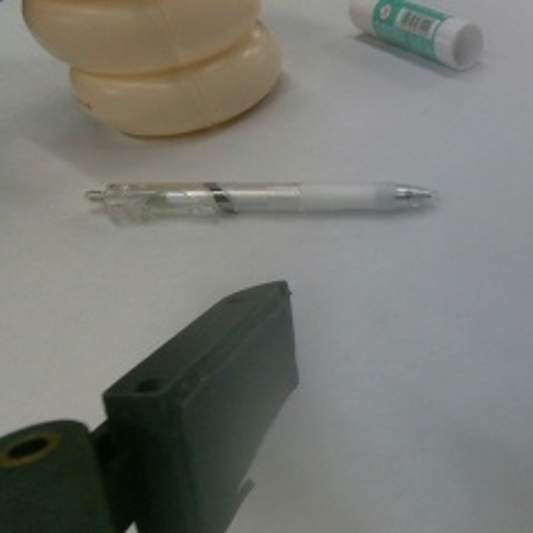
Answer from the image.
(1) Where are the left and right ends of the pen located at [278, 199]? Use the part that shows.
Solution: [87, 202] and [432, 196]
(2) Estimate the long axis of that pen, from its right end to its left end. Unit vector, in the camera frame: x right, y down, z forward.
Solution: [-0.89, 0.00, 0.45]
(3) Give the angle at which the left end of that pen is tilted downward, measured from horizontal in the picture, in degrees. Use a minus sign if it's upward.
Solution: 1
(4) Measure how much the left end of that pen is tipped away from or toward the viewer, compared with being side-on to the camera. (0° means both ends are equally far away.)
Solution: 28° away
